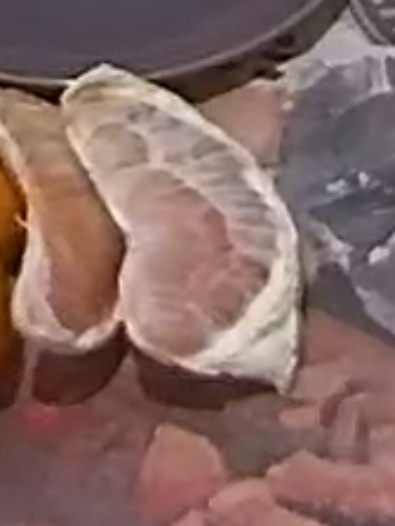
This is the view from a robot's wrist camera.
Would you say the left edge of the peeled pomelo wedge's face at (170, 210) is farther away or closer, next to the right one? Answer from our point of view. closer
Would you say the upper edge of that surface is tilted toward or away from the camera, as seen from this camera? away
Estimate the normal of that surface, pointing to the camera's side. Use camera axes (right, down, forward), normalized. x=0.20, y=-0.65, z=-0.74
